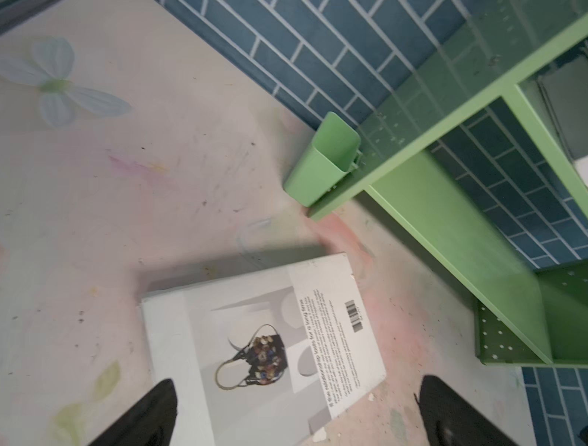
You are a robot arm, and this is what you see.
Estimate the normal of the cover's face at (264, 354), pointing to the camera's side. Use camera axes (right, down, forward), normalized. (0.51, -0.39, -0.76)
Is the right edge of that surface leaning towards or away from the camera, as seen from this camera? away from the camera
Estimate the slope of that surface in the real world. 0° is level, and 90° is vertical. 0 degrees
